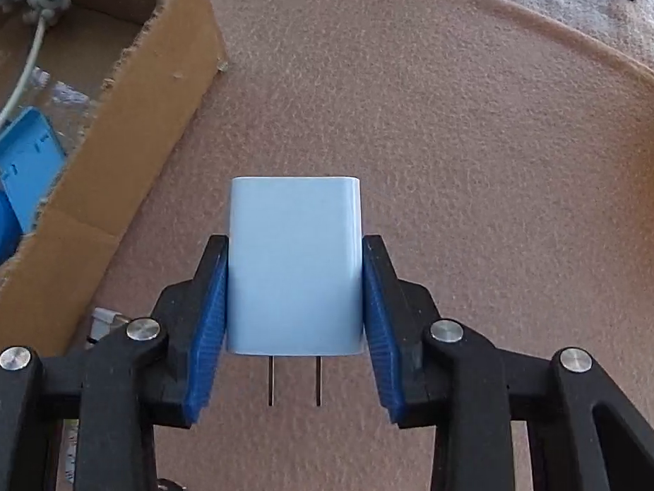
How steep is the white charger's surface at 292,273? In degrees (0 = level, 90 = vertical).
1 degree
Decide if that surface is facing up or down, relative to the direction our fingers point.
up
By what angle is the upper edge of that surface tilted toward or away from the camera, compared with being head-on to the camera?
7 degrees away from the camera
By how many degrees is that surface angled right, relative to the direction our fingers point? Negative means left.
-4
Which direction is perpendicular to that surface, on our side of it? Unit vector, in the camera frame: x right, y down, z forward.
x=0.02, y=-0.18, z=-0.98
